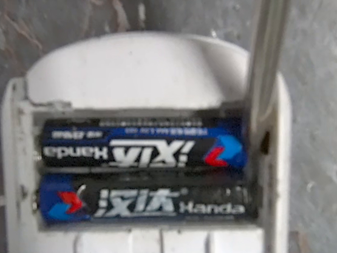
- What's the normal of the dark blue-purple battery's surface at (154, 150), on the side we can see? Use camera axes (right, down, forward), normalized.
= (0.01, 0.22, -0.98)
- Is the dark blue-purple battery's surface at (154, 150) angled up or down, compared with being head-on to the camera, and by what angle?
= 16° down
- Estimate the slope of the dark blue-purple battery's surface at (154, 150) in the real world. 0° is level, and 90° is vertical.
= 10°
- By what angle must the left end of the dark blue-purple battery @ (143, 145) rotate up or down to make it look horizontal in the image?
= 0°
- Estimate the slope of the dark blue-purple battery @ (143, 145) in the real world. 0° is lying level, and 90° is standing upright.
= 3°
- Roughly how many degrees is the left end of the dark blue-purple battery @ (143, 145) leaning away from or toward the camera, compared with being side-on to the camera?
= 3° away from the camera
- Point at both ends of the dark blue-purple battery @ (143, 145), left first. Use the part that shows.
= (39, 146) and (246, 145)
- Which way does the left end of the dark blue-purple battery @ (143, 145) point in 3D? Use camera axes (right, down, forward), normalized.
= (-1.00, 0.01, 0.00)
